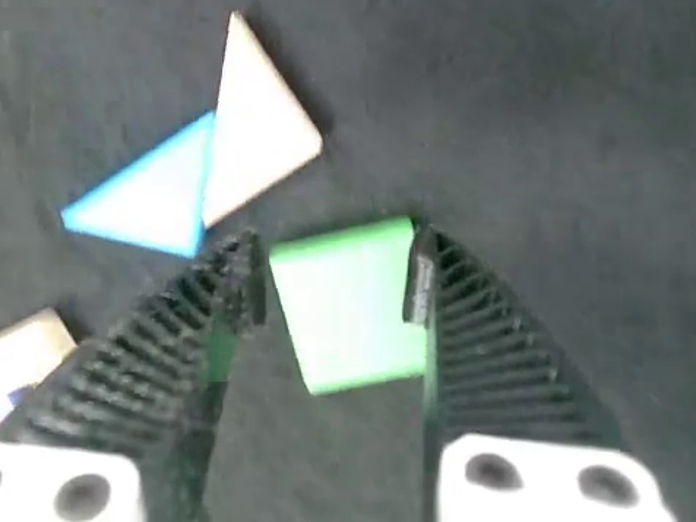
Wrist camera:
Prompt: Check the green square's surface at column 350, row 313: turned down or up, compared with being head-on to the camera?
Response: down

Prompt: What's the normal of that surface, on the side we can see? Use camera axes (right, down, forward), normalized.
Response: [-0.08, 0.37, -0.93]

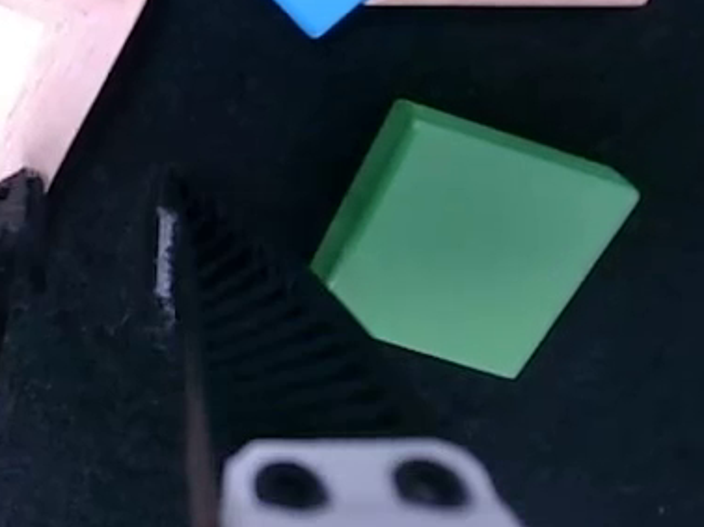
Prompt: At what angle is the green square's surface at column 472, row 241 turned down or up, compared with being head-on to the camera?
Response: 34° down

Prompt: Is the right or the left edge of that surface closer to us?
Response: the left edge

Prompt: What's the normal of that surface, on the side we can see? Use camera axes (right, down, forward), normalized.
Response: [0.21, 0.56, -0.80]

